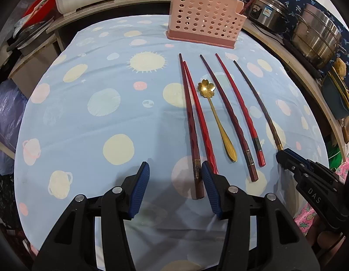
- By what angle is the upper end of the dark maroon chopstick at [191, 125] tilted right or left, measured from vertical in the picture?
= left by 8 degrees
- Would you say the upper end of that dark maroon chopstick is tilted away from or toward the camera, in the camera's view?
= away
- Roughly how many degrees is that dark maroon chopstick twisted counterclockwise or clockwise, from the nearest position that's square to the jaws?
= counterclockwise by 4 degrees
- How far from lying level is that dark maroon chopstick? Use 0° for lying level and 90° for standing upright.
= 0 degrees
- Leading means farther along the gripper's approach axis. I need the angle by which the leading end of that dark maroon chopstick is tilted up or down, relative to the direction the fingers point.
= up by 46 degrees
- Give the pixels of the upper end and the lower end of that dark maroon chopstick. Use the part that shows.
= [180, 53] and [199, 198]
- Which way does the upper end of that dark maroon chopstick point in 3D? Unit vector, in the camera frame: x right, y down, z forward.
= [-0.05, -0.90, 0.43]
